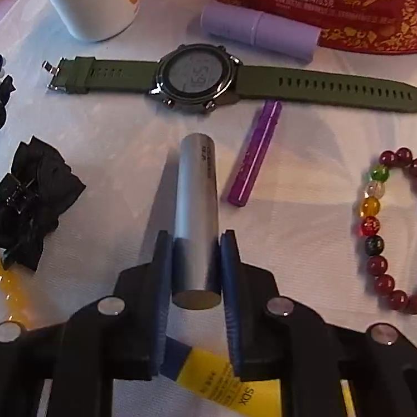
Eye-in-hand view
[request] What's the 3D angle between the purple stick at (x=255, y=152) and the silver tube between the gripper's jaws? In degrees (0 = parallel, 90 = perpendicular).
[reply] 33 deg
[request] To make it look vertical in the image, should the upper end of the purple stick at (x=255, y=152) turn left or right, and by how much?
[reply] turn it left by 21 deg
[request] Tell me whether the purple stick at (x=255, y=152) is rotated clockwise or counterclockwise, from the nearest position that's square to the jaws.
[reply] clockwise
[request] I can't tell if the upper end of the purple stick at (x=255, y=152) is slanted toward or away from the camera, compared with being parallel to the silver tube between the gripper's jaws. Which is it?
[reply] toward the camera
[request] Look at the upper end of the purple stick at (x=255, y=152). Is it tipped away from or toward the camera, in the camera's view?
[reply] away from the camera
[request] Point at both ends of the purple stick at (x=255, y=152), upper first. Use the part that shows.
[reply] (x=275, y=99) and (x=235, y=205)
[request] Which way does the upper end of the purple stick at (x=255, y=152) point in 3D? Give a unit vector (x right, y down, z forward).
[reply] x=0.38, y=-0.90, z=0.23
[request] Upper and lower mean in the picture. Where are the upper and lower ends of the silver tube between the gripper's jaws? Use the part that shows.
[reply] (x=199, y=133) and (x=193, y=310)
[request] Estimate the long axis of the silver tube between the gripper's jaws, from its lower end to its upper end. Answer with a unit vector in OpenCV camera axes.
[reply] x=0.00, y=-0.77, z=0.64
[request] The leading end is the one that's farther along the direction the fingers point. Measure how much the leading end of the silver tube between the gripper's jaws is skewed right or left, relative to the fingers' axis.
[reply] right by 1 deg
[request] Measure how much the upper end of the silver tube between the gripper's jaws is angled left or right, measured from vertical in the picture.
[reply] right by 2 deg
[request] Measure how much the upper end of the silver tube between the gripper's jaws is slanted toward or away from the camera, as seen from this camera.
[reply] away from the camera by 40 deg
